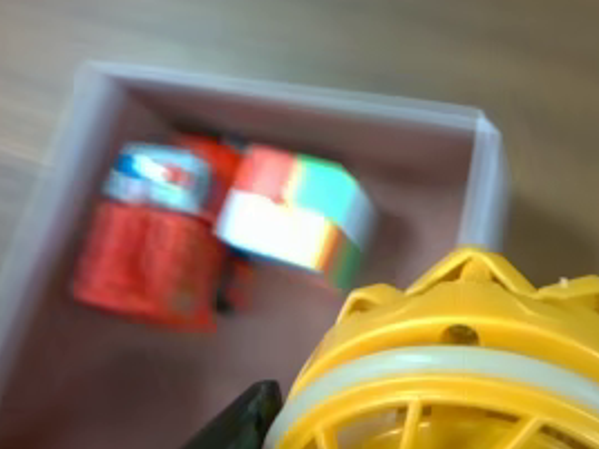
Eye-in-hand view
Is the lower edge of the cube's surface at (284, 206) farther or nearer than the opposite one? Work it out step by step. Normal (right, down, forward): x=-0.27, y=-0.24, z=-0.93
Result: nearer
